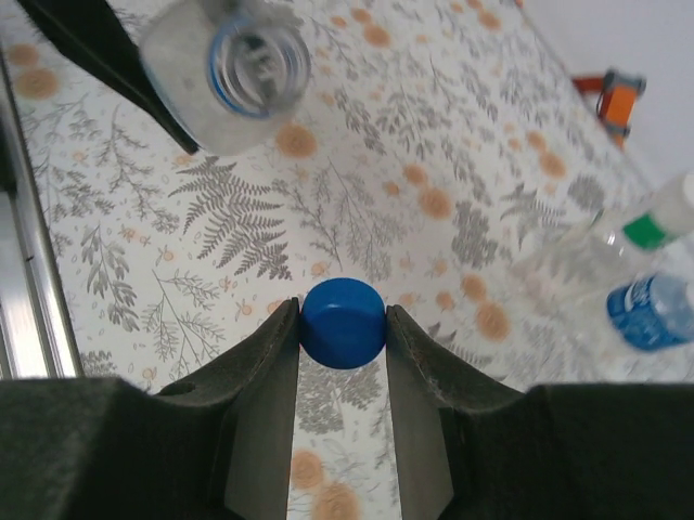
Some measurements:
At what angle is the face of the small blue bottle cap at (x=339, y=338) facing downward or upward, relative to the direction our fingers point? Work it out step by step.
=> Normal (right, down, forward): x=0.02, y=0.47, z=-0.88
Fingers: x=0.01, y=-0.77, z=0.64
Result: 22° upward
